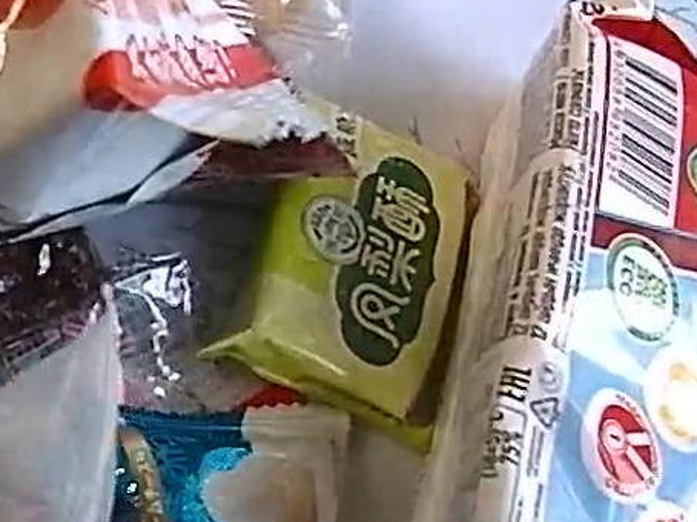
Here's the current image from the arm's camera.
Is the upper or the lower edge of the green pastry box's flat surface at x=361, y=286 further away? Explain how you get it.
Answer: Normal (right, down, forward): x=0.42, y=-0.33, z=-0.85
Result: the upper edge
